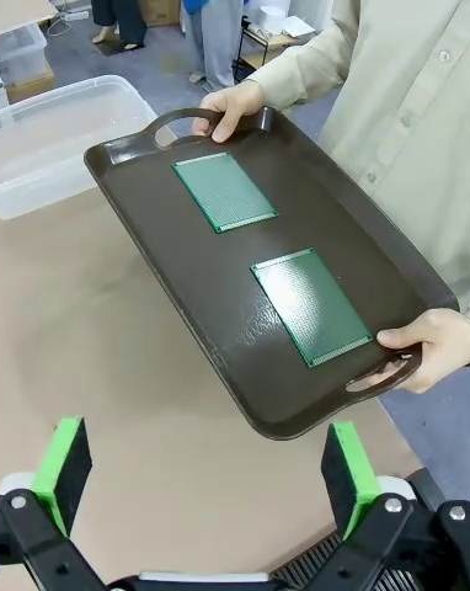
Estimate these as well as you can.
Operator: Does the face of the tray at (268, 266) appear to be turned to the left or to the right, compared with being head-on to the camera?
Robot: right
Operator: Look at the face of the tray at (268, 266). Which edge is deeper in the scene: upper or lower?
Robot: upper
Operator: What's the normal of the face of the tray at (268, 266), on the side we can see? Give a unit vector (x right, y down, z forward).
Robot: (0.16, -0.52, -0.84)
